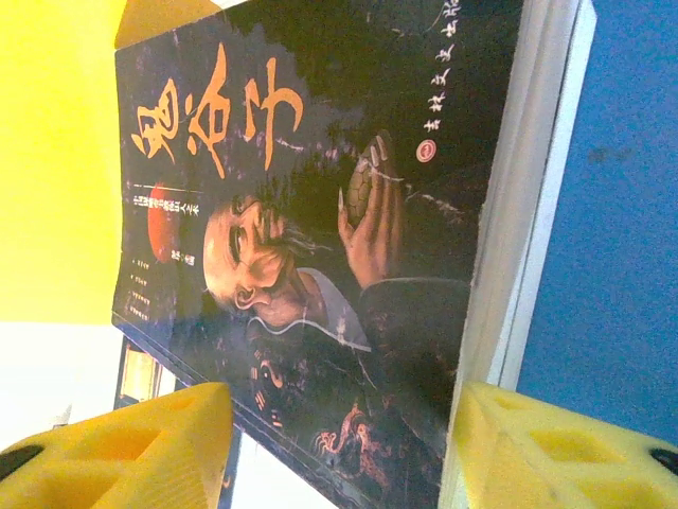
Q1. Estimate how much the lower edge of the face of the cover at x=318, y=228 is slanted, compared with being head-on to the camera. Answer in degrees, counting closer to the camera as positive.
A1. 4

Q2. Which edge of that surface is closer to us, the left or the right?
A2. Right.

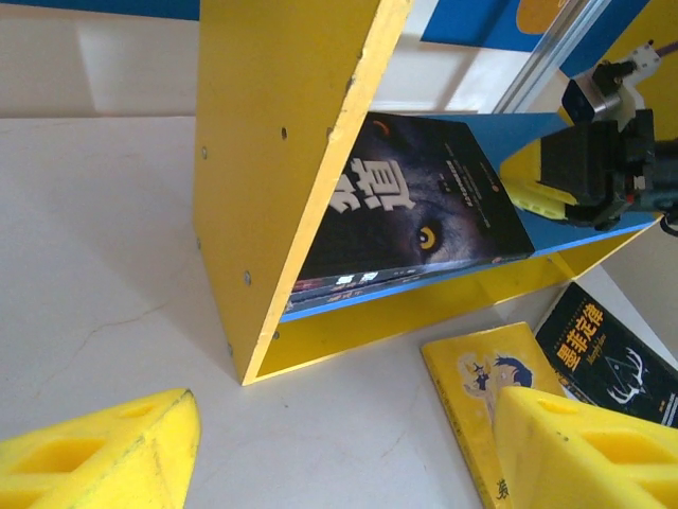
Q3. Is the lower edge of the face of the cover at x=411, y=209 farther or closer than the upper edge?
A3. Closer.

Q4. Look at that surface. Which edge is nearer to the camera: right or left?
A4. Left.

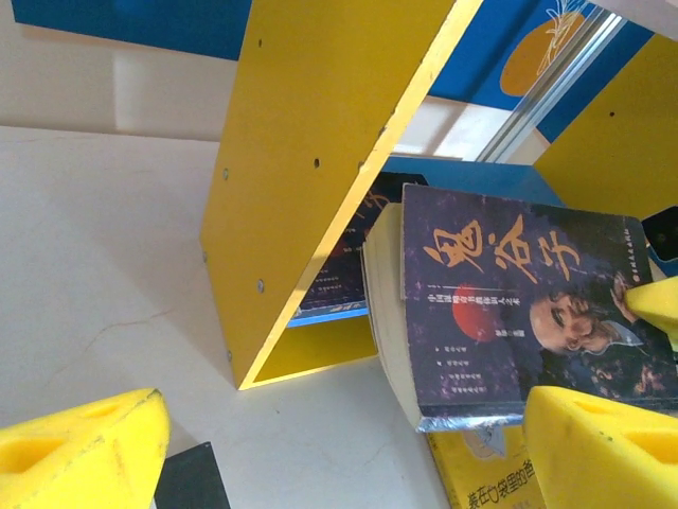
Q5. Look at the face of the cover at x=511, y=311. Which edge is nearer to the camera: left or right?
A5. Left.

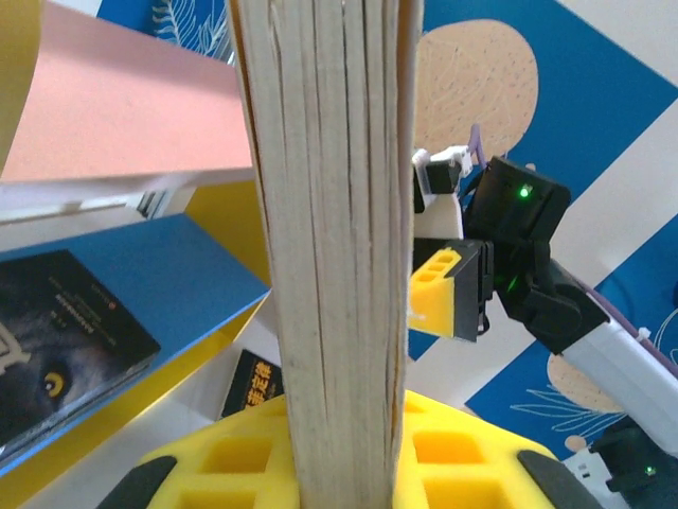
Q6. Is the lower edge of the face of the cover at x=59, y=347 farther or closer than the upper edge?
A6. Closer.

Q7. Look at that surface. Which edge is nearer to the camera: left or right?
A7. Left.

